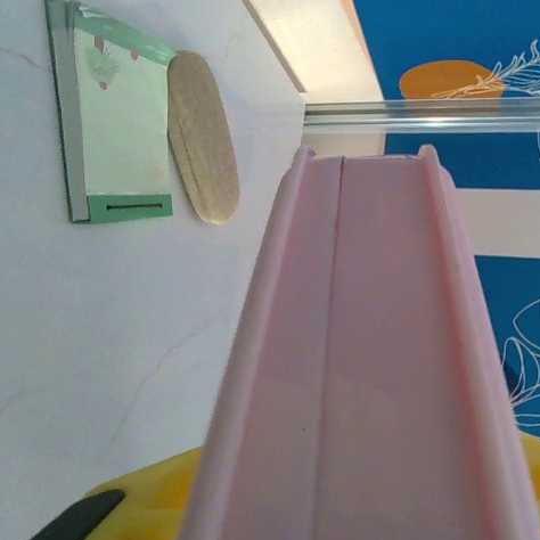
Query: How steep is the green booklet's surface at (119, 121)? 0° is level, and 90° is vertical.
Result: 2°
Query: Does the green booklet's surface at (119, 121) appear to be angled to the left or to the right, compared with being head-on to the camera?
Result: right
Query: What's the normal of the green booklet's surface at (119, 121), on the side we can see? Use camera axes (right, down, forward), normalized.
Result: x=0.90, y=0.09, z=-0.42
